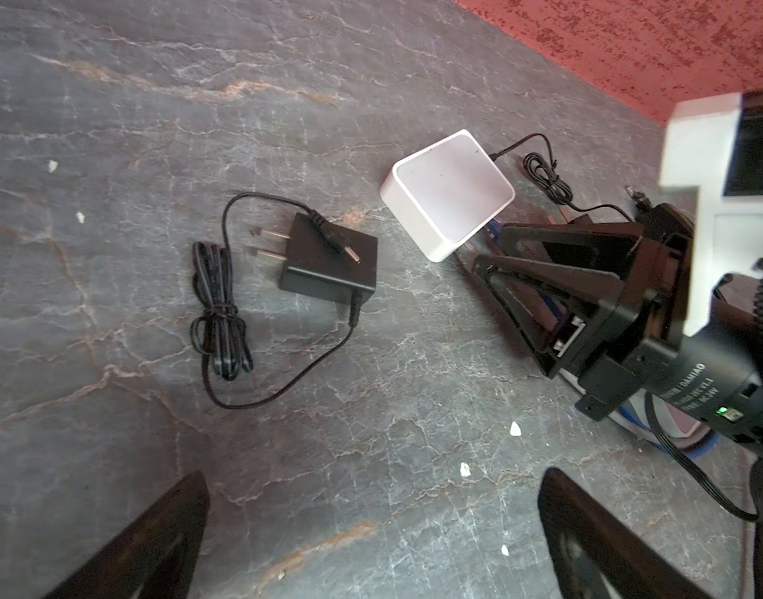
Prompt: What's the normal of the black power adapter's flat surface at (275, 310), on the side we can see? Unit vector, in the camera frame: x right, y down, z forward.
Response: [0.42, -0.38, -0.82]

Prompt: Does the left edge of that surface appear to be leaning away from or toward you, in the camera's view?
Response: toward me

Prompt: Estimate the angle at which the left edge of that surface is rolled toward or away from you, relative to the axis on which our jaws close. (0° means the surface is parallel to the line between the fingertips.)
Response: 23° toward me

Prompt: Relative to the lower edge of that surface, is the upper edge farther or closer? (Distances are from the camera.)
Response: farther

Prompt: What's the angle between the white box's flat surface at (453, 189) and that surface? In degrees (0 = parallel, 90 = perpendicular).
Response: 0°

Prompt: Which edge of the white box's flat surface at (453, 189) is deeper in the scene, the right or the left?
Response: the right edge

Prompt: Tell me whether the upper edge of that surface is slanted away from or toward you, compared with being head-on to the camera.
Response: away from me

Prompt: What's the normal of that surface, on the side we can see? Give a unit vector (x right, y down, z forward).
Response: [0.43, -0.38, -0.82]

